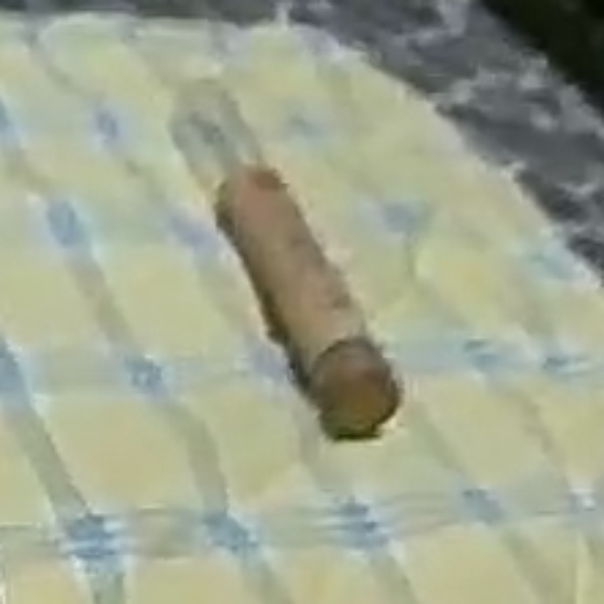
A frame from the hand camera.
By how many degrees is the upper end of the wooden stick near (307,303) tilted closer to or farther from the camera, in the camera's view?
farther by 49°

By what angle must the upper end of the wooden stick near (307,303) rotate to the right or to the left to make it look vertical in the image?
turn it right by 28°

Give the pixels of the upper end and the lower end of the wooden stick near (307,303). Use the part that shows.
(233,169) and (376,439)

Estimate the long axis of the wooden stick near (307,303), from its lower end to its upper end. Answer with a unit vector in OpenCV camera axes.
[-0.30, -0.59, 0.75]

